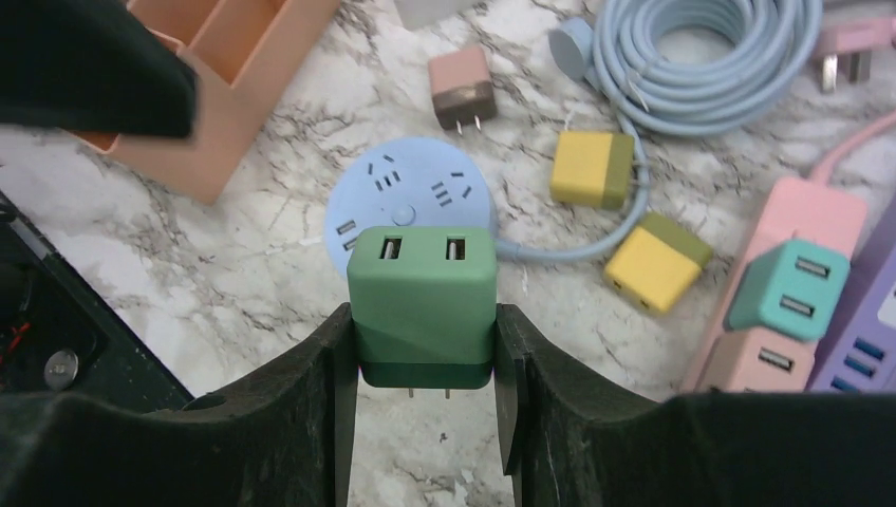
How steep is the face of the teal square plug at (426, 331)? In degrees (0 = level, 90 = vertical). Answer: 48 deg
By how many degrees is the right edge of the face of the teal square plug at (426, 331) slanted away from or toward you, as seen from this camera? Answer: toward by 4 deg
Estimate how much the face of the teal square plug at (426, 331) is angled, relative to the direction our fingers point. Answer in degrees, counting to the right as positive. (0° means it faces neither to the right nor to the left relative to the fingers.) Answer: -1
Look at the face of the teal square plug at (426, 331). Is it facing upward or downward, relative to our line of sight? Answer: down
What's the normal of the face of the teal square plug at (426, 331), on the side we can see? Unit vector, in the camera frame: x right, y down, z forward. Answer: [-0.02, 0.53, -0.85]
